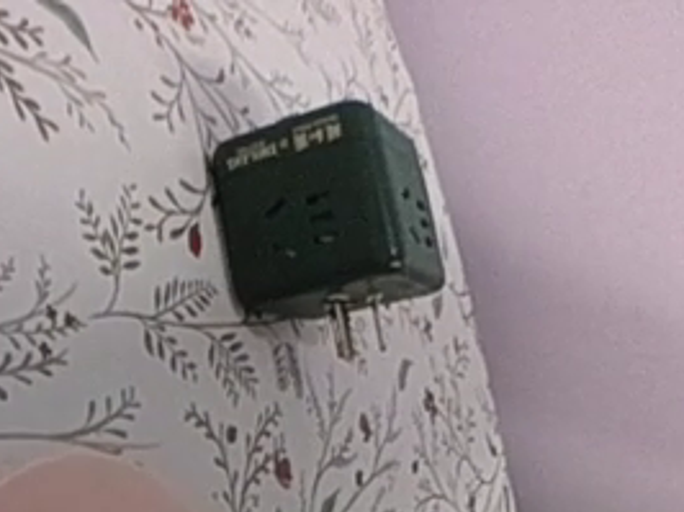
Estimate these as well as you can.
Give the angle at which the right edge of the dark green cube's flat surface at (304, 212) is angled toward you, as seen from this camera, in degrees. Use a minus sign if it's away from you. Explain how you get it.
Normal (right, down, forward): (-0.36, -0.08, -0.93)
Result: 24
